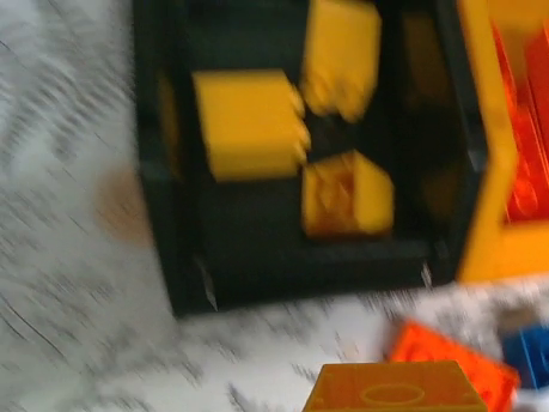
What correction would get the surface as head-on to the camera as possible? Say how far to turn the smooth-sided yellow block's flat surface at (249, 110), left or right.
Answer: turn it left by 2°
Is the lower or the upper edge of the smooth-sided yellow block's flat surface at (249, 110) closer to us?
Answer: the lower edge
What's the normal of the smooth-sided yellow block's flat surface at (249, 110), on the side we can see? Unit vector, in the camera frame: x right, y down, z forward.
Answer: (0.06, -0.32, -0.95)
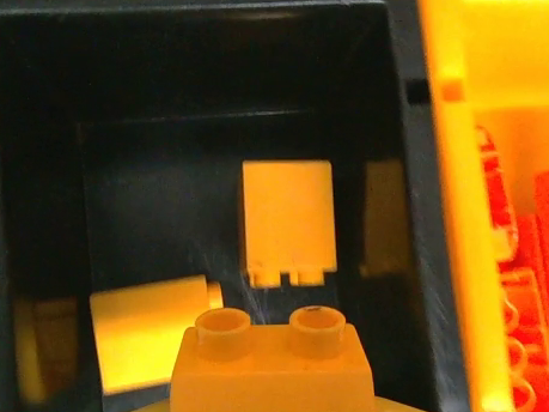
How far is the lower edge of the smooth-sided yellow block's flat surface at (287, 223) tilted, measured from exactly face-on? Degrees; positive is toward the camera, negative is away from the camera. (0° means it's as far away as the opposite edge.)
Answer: 7
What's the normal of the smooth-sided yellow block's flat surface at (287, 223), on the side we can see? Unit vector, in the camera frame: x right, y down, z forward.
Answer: (0.13, -0.15, -0.98)
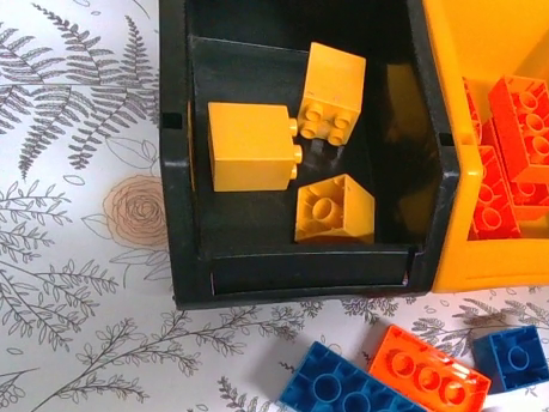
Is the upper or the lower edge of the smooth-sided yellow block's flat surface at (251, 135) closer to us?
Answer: the lower edge
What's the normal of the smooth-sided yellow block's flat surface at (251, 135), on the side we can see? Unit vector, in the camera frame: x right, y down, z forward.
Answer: (0.14, -0.42, -0.90)
